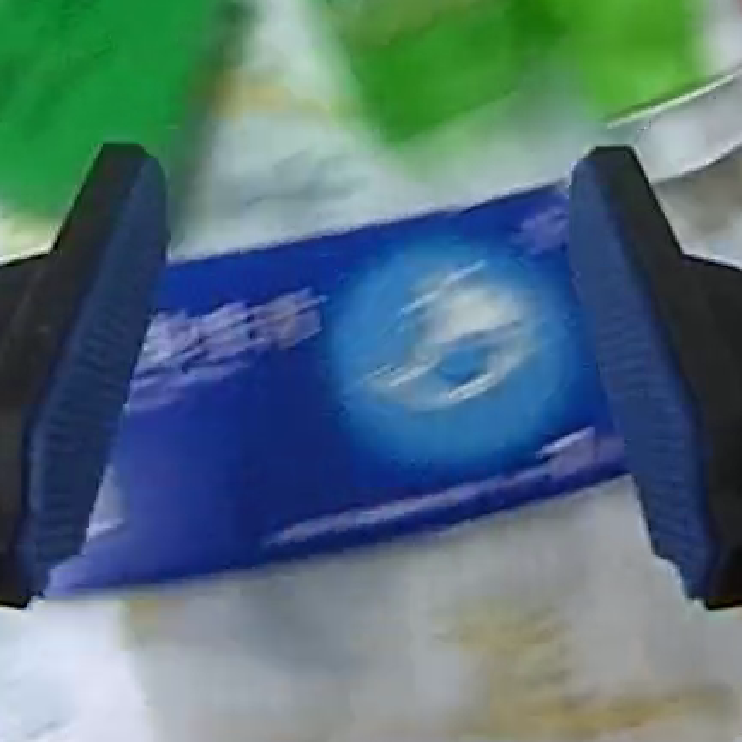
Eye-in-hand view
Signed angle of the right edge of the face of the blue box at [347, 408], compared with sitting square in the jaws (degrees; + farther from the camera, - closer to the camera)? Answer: 2
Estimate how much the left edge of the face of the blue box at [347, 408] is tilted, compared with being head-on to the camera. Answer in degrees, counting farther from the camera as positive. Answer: -1
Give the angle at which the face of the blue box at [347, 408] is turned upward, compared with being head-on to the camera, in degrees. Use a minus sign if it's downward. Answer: 11
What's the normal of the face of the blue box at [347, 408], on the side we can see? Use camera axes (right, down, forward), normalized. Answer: [0.03, -0.22, -0.97]
